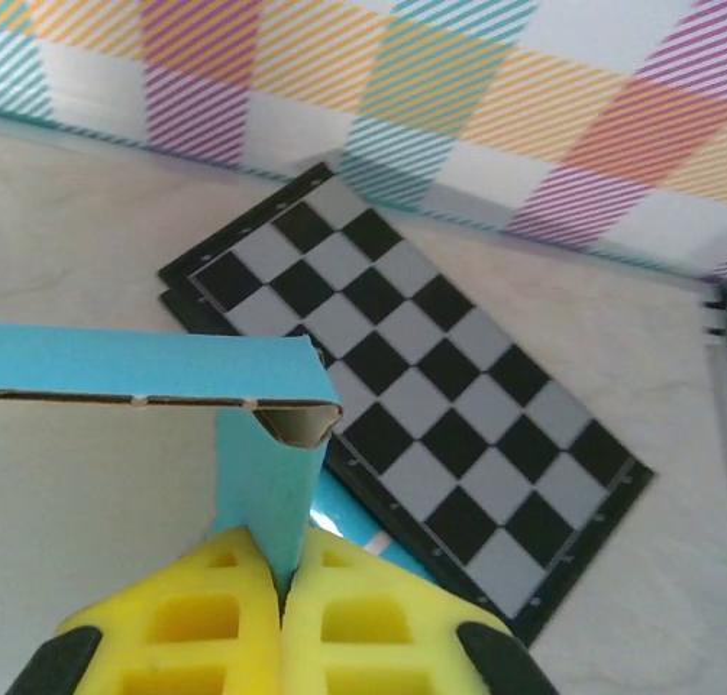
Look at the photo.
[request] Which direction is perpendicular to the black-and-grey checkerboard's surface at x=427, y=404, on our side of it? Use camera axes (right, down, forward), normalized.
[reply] [0.29, -0.39, -0.88]
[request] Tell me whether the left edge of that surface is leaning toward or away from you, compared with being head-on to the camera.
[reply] toward me
